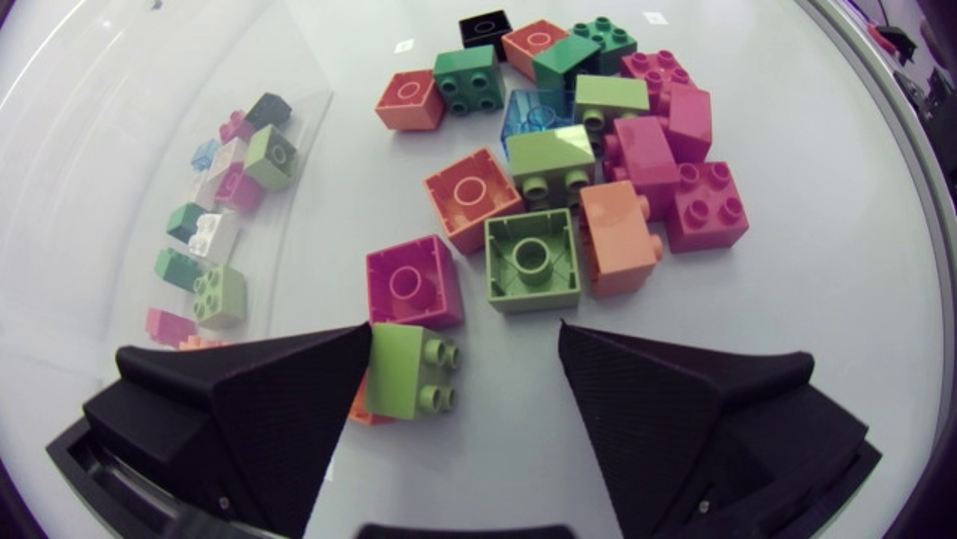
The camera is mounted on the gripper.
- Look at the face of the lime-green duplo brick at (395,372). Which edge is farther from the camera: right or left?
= The left edge
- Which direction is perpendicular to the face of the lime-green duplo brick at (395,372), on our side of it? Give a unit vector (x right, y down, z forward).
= x=-0.24, y=-0.32, z=-0.92
